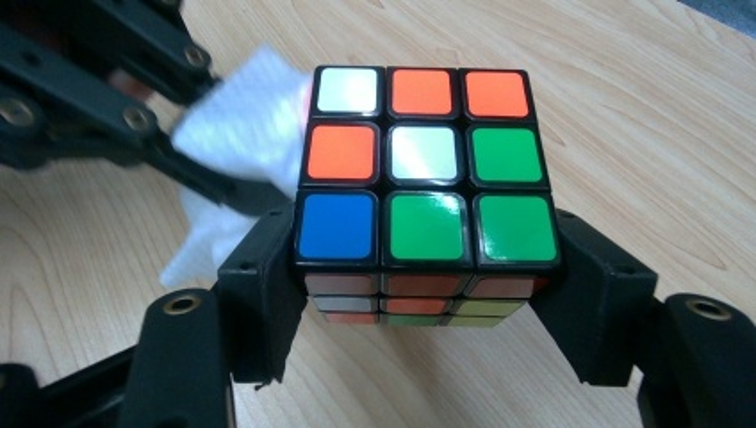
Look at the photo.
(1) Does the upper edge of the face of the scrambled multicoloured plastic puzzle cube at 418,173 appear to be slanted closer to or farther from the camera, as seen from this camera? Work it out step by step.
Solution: Normal (right, down, forward): (-0.01, -0.44, -0.90)
Result: farther
